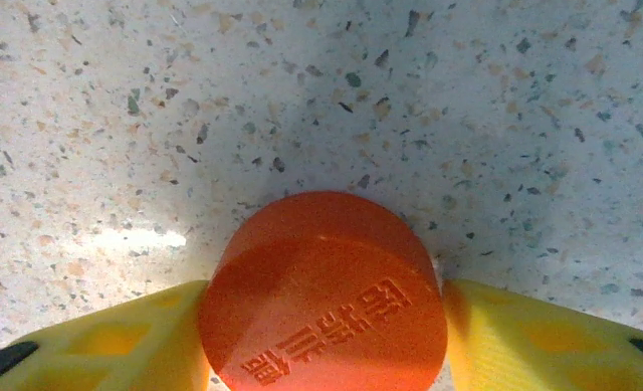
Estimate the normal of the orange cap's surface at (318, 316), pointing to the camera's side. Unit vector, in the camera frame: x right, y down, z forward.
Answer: [-0.04, 0.44, -0.90]
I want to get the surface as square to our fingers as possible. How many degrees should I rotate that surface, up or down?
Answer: turn it down by 6°
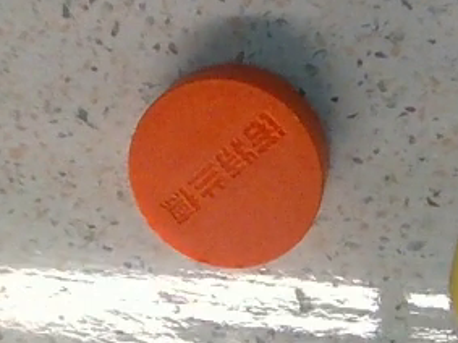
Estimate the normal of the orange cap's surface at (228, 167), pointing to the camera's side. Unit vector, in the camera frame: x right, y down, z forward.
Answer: [-0.21, 0.33, -0.92]
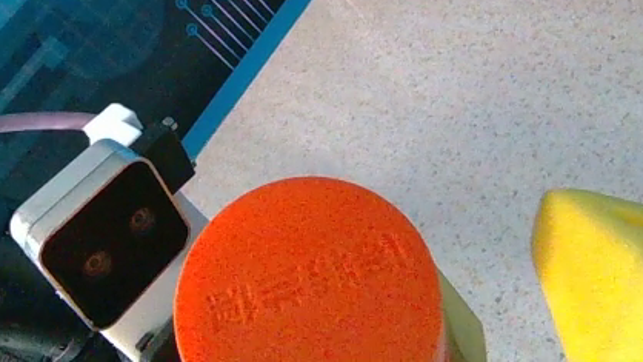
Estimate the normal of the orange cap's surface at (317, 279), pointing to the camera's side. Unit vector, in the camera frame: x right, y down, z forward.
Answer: [-0.10, -0.59, -0.80]
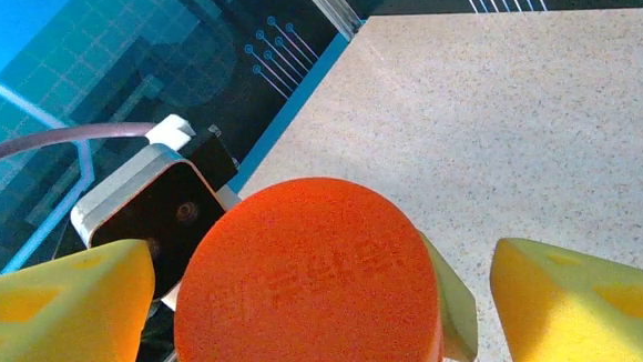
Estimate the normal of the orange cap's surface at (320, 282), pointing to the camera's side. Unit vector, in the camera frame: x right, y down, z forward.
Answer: [-0.17, -0.58, -0.79]
